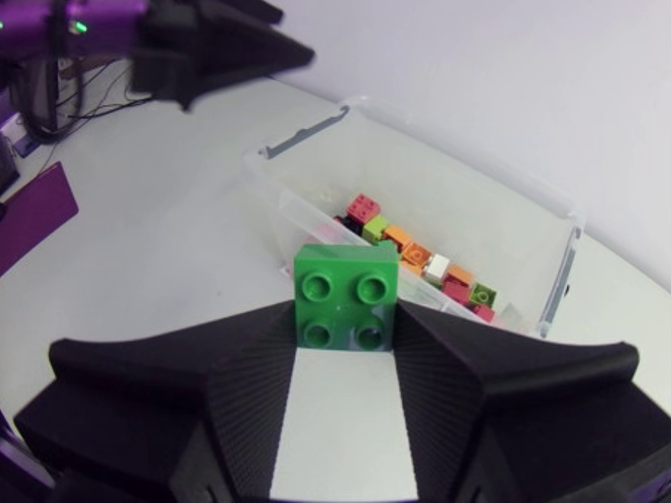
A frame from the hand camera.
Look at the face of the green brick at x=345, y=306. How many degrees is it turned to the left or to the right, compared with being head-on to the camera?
1 degree to the left

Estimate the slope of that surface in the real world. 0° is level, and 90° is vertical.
47 degrees

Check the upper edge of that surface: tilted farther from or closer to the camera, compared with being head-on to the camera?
closer to the camera

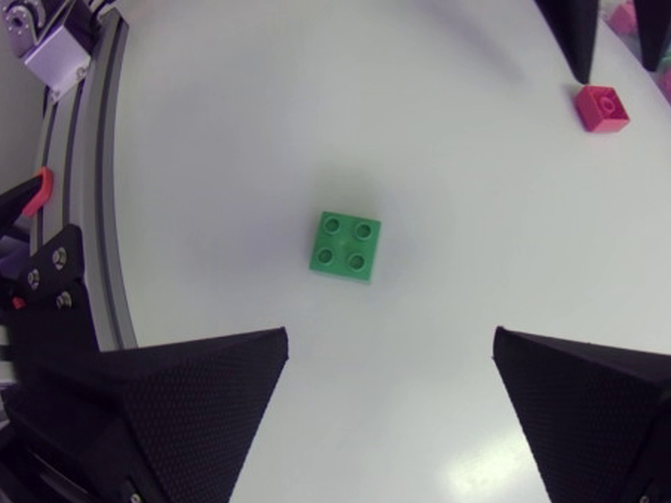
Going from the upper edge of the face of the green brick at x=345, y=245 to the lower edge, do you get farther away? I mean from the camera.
no

